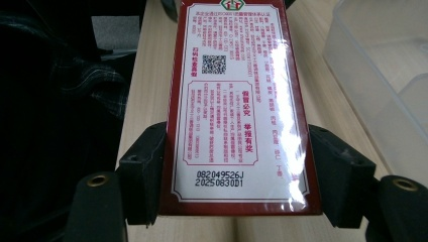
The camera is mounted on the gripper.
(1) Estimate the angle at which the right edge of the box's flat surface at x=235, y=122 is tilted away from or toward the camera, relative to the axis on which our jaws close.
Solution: 0 degrees
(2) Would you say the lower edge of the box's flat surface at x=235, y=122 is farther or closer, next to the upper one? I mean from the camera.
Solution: closer
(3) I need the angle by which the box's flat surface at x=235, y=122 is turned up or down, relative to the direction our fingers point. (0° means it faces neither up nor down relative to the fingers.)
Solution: up by 43 degrees
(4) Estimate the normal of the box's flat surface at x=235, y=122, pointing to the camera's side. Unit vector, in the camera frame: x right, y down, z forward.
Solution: [0.02, -0.42, -0.91]
